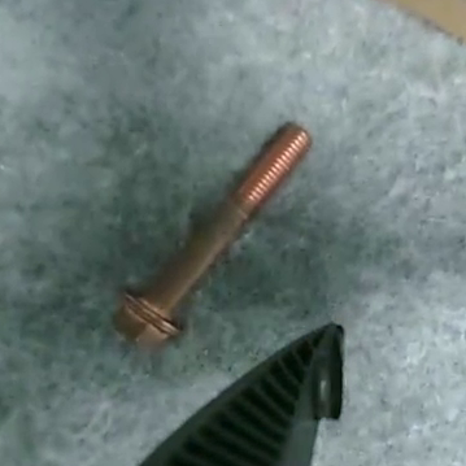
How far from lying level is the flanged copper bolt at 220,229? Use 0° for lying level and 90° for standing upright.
4 deg.

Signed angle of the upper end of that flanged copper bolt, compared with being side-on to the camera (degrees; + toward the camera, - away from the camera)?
-4

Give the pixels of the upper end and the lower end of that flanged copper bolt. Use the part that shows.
305,129 and 127,338

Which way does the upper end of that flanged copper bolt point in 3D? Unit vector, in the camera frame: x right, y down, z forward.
(0.63, -0.77, 0.08)

